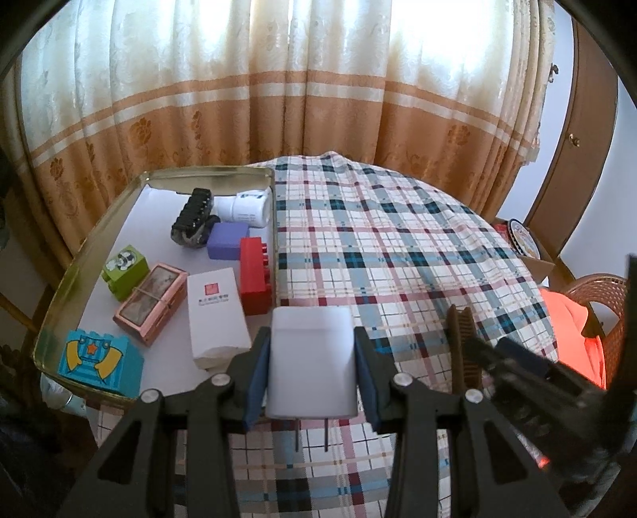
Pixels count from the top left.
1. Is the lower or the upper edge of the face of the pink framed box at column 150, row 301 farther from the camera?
upper
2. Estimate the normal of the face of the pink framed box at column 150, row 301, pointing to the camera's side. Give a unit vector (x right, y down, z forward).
x=0.18, y=-0.72, z=-0.67
